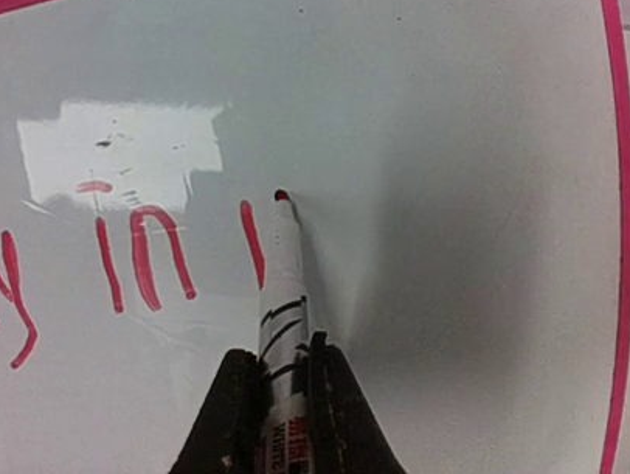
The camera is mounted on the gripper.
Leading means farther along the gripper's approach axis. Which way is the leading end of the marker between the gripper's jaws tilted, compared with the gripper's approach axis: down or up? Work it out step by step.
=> Ends: upper (x=285, y=190); lower (x=283, y=473)
Axis, lower to upper (right, down, forward): x=-0.05, y=-0.49, z=0.87
Fingers: x=-0.06, y=-0.65, z=0.75
Result: down
